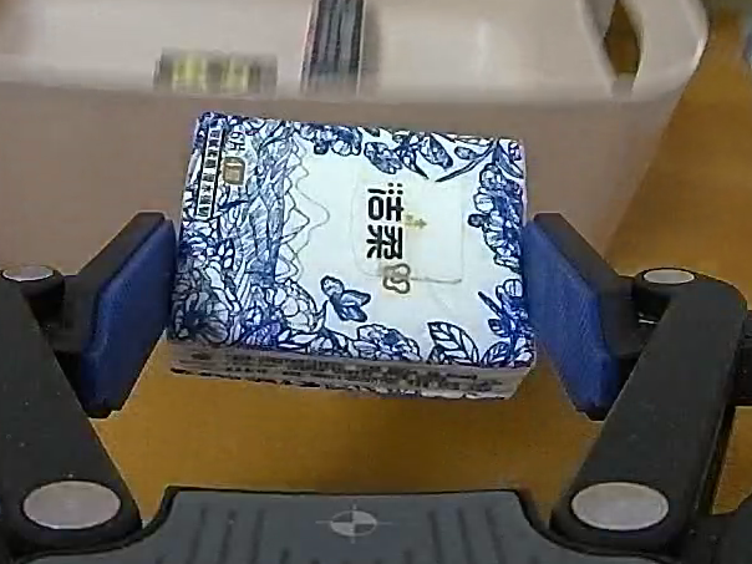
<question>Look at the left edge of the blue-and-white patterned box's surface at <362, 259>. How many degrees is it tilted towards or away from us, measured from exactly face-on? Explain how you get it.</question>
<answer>Normal (right, down, forward): [0.11, -0.43, -0.89]
Result: towards by 6 degrees</answer>
